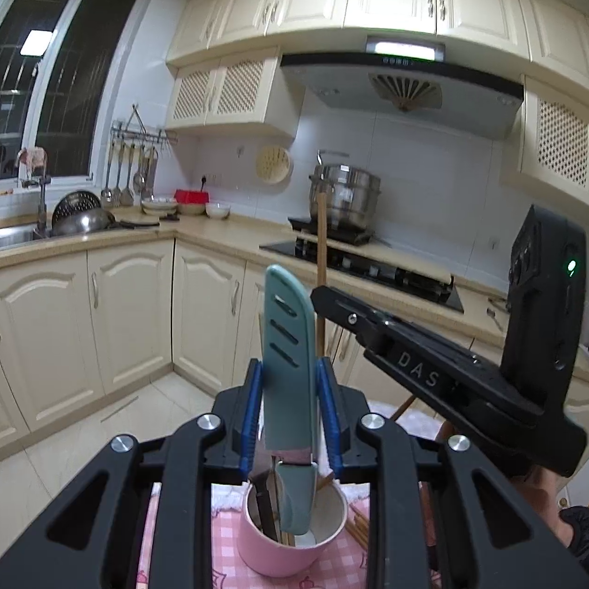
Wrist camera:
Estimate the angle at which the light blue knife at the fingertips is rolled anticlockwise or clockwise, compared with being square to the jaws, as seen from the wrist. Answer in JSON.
{"direction": "anticlockwise", "degrees": 4}
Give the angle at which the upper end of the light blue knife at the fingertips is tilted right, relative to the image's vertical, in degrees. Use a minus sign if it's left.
-3
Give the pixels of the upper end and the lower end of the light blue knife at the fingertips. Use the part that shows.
(284, 264) and (299, 534)
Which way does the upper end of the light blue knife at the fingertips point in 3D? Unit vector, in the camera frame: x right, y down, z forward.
x=-0.05, y=-1.00, z=-0.02
